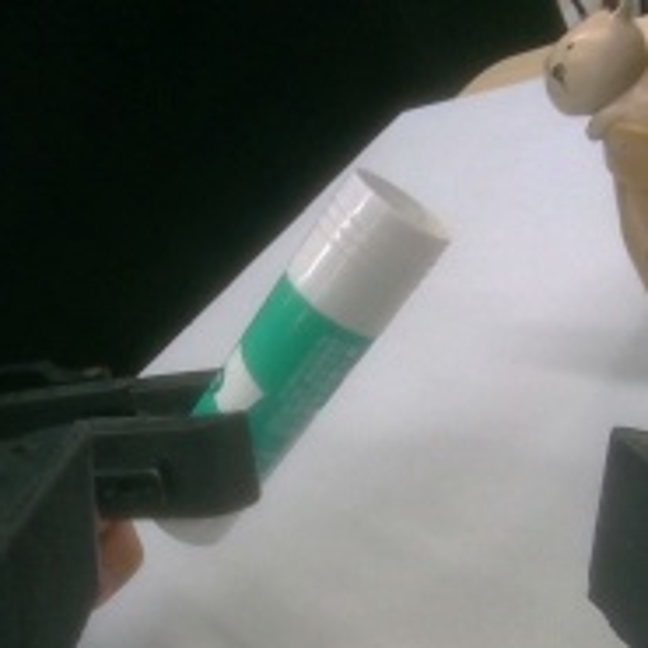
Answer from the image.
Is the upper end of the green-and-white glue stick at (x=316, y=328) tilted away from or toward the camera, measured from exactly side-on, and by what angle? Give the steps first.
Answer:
Ends: upper (x=408, y=197); lower (x=227, y=453)
Axis, lower to upper (right, down, forward): x=0.56, y=-0.79, z=-0.24
Result: 15 degrees toward
